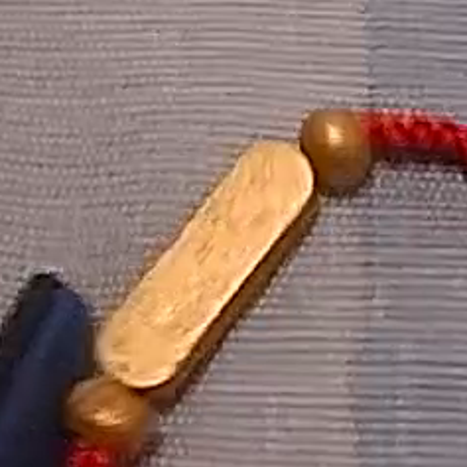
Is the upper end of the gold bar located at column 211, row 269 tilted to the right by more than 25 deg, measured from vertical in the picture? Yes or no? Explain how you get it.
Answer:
Ends: upper column 305, row 153; lower column 118, row 385
Result: Yes.
